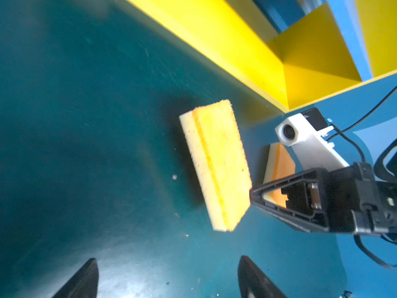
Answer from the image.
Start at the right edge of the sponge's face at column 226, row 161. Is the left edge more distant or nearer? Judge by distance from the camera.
Nearer
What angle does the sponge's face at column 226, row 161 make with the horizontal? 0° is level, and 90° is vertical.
2 deg
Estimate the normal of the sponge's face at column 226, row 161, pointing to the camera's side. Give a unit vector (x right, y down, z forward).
x=0.73, y=-0.19, z=-0.65
